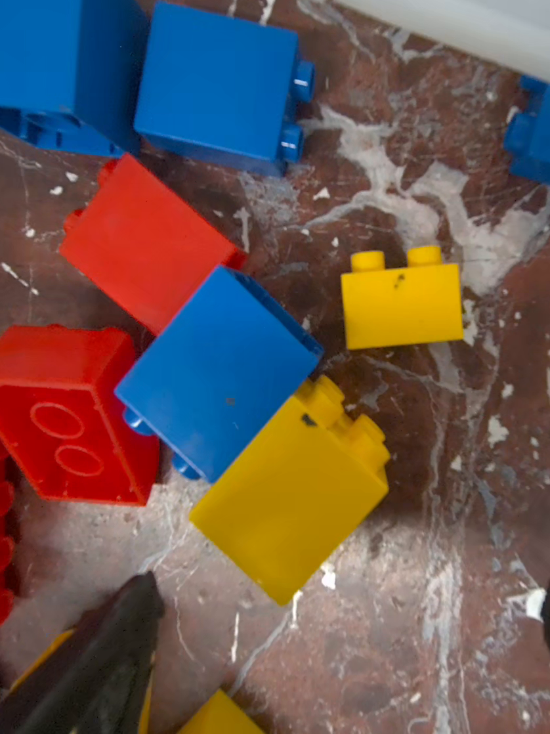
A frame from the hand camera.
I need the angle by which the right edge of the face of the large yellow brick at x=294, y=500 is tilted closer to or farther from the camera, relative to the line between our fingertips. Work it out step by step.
Normal (right, down, forward): x=-0.19, y=0.13, z=-0.97
Line between the fingertips: x=0.99, y=0.00, z=-0.15
Result: Closer by 3°
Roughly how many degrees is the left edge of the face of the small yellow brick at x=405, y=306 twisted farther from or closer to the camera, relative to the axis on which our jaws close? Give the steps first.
Normal (right, down, forward): x=-0.19, y=0.13, z=-0.97
Line between the fingertips: x=0.99, y=0.00, z=-0.15
Result: Farther by 3°
